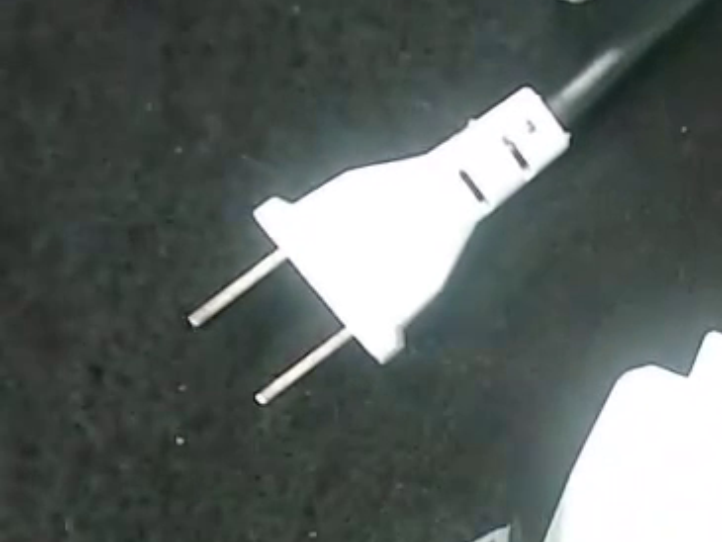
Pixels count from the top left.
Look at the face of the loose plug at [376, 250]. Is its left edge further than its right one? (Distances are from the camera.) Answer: Yes
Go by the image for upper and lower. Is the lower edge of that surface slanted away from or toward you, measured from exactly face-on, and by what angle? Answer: 12 degrees toward
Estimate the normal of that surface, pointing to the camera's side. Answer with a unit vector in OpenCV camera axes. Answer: (-0.19, -0.19, -0.96)
